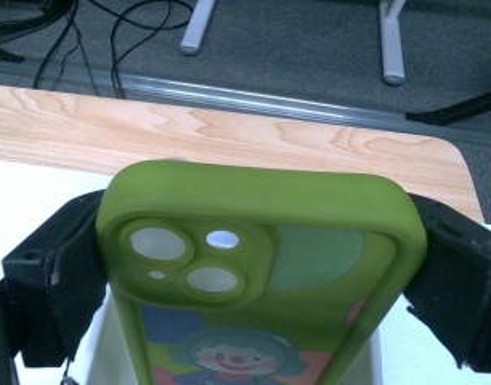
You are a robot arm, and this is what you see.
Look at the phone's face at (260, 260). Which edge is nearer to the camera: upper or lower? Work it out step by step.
Normal (right, down, forward): x=0.02, y=0.61, z=-0.79
Result: Upper.
